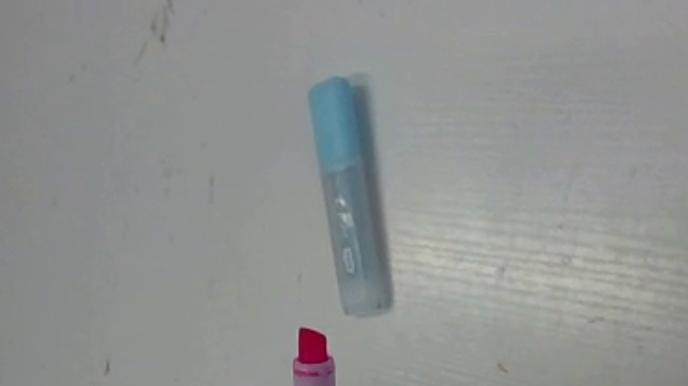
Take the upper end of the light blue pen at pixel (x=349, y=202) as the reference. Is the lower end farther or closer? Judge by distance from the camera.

Closer

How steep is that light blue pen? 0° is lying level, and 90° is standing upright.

4°

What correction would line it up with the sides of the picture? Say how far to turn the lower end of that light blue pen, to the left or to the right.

Turn it 9° left

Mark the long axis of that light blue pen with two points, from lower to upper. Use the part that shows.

(x=367, y=315) and (x=329, y=79)

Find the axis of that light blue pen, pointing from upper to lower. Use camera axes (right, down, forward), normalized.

(0.16, 0.96, -0.21)

